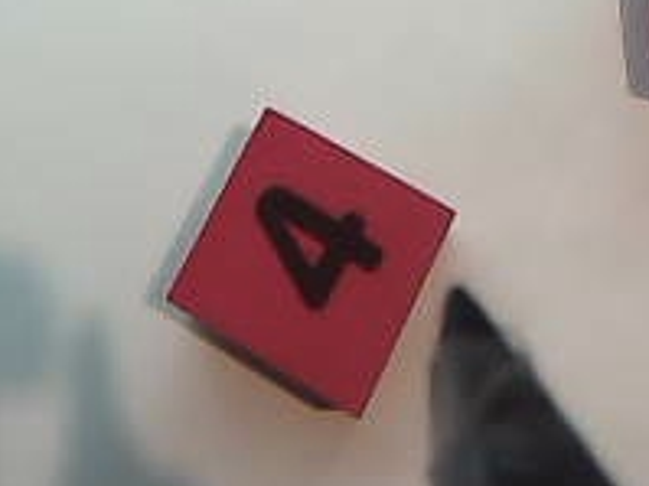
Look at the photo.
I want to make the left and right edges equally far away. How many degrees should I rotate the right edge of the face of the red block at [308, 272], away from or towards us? turn it away from us by 3°
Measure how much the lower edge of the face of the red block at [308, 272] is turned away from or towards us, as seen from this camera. towards by 3°
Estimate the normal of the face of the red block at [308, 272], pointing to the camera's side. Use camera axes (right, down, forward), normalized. x=-0.04, y=-0.07, z=-1.00
